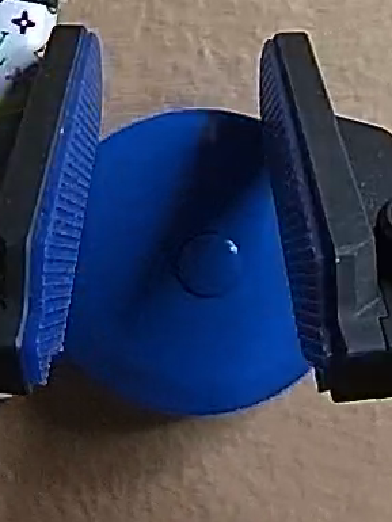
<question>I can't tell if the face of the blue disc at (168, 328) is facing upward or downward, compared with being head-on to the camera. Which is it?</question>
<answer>Downward</answer>
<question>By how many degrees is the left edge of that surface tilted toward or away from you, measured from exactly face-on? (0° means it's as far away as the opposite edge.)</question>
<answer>Toward me by 5°</answer>
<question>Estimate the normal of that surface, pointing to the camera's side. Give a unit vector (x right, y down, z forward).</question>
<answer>x=0.11, y=0.15, z=-0.98</answer>
